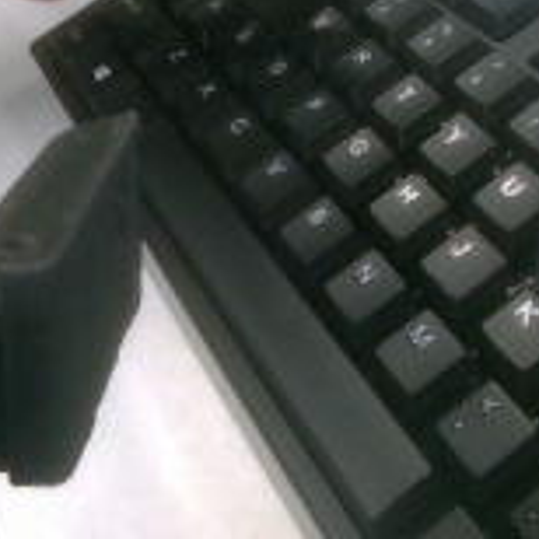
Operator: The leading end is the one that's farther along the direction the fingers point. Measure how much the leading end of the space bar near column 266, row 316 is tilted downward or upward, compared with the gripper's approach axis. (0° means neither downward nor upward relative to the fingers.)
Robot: 22 deg upward.
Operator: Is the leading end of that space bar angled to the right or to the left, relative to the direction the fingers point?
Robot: To the left.
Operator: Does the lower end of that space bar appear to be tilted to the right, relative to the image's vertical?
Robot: Yep.
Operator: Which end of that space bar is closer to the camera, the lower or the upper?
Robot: The lower end.
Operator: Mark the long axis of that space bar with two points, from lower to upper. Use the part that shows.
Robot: column 409, row 518 and column 138, row 136
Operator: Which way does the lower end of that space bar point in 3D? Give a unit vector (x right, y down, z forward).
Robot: x=0.51, y=0.67, z=-0.54
